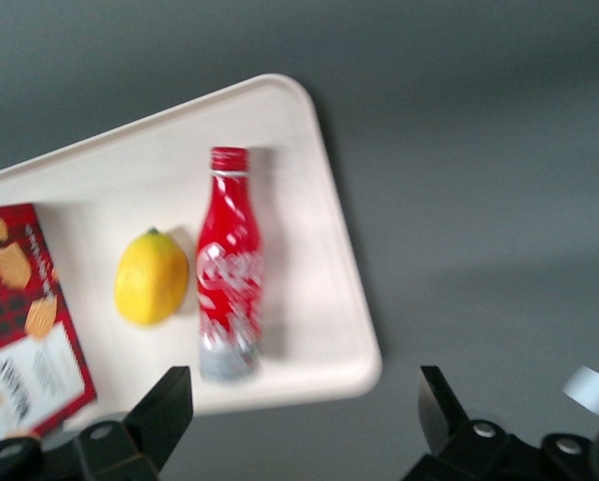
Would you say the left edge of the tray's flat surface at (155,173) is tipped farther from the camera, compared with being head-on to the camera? yep
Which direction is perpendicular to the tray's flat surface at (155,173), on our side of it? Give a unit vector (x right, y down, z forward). x=-0.24, y=0.17, z=-0.95
